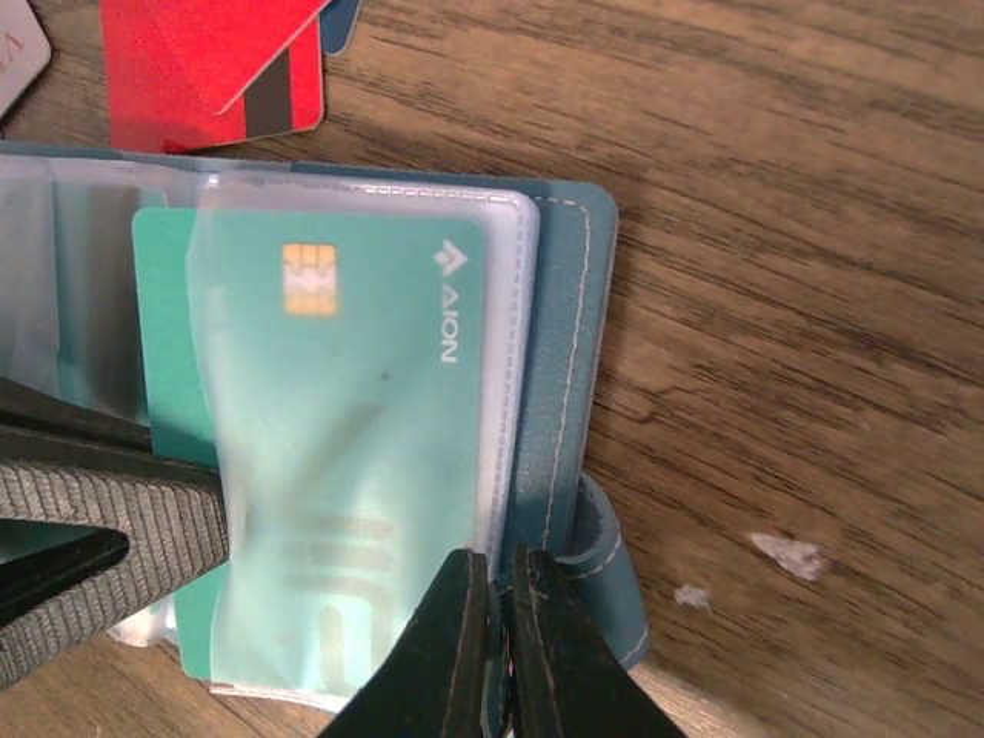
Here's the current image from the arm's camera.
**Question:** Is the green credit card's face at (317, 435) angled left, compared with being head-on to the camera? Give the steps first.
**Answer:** Normal (right, down, forward): (-0.12, 0.16, -0.98)
Result: yes

